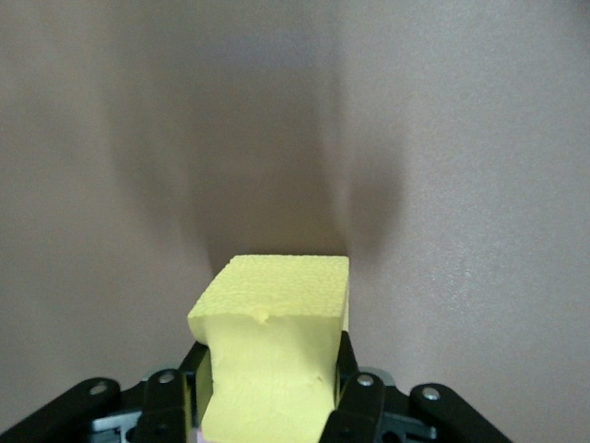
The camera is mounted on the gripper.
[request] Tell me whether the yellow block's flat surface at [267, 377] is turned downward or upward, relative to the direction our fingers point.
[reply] down
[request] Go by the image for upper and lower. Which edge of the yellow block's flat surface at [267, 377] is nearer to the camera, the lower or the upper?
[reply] upper
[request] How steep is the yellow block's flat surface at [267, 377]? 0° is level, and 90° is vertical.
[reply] 6°
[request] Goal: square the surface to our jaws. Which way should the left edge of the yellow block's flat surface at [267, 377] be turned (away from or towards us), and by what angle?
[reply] turn it towards us by 6°
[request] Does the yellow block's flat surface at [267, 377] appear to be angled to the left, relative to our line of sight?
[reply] yes
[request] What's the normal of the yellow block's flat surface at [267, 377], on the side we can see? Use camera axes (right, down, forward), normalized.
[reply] [-0.11, 0.24, -0.96]
